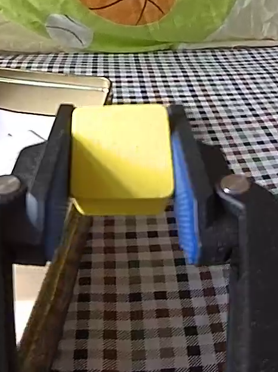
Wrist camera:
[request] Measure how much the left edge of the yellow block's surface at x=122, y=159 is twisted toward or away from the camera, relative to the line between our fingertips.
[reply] Away from the camera by 6°
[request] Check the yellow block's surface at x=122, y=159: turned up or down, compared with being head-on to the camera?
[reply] Up
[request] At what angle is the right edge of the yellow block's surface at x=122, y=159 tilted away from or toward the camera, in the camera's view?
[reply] Toward the camera by 5°
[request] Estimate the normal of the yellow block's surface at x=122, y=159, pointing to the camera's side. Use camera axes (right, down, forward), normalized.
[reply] (-0.04, -0.21, -0.98)
